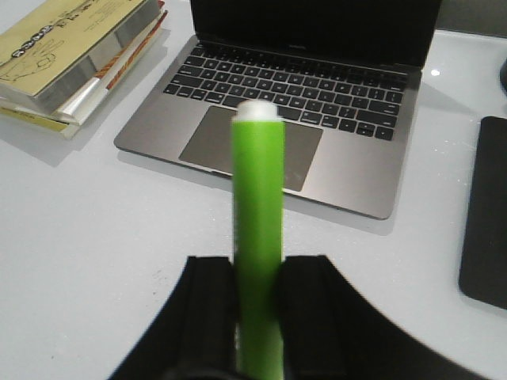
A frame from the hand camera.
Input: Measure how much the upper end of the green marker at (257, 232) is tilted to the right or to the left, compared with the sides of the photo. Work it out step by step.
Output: Ends: upper (254, 100); lower (262, 379)
Result: left by 2 degrees
